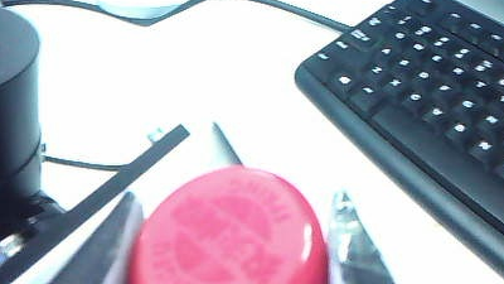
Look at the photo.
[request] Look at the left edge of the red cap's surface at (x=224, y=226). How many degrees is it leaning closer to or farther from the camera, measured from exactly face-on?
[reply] farther by 3°
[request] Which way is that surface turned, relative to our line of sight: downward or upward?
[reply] up
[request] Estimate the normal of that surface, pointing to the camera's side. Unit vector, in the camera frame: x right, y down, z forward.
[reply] [-0.01, -0.69, -0.73]
